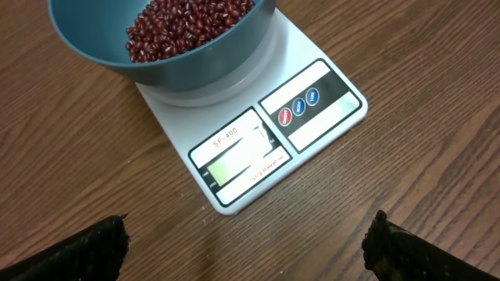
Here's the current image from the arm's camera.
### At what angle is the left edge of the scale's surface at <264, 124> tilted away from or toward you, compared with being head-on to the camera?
3 degrees away

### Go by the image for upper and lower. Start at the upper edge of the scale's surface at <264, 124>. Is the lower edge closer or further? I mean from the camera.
closer

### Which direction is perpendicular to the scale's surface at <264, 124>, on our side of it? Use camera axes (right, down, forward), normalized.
[-0.10, -0.23, -0.97]

